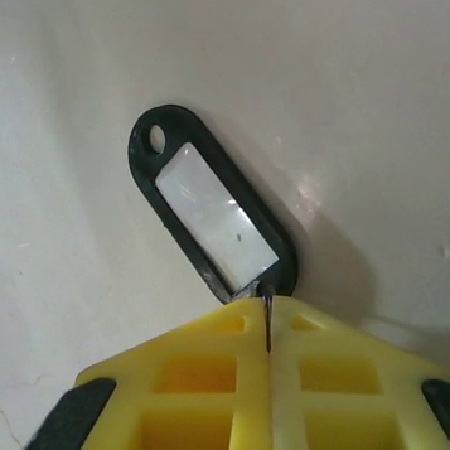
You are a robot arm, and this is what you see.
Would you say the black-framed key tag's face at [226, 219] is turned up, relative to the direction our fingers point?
yes

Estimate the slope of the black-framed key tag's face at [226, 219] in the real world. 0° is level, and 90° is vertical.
3°

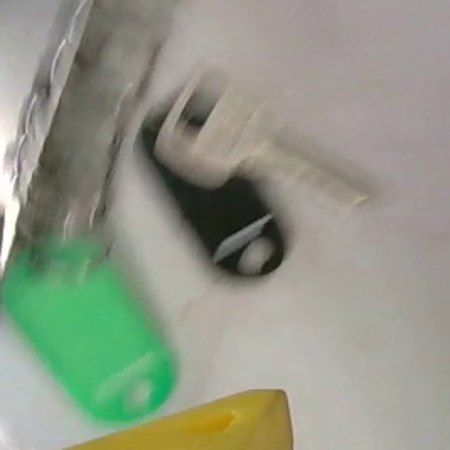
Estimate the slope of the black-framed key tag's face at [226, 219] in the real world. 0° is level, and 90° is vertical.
0°

